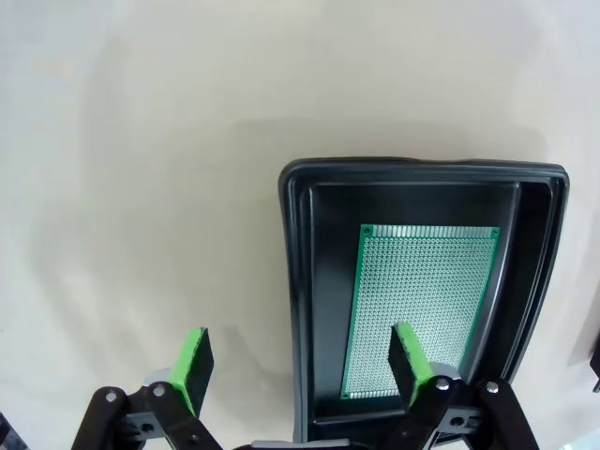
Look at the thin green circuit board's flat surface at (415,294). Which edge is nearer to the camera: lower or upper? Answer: upper
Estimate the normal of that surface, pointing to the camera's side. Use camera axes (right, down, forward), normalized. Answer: (0.03, 0.34, -0.94)
